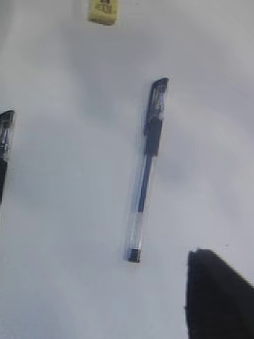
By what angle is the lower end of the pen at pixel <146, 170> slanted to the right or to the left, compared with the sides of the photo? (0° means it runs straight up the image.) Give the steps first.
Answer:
Ends: lower <132, 262>; upper <161, 77>
Result: 9 degrees left
